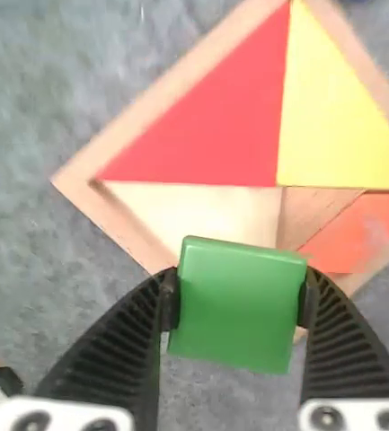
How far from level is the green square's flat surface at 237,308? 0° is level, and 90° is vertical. 14°
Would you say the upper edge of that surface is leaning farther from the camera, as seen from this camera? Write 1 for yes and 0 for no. 0
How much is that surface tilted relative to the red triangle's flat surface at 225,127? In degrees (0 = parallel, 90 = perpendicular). 13°
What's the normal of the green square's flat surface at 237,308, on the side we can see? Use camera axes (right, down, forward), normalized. (-0.10, 0.13, -0.99)
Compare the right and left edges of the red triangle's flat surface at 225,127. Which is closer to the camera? The left edge
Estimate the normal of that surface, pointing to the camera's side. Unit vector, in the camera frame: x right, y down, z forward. (0.08, 0.26, -0.96)
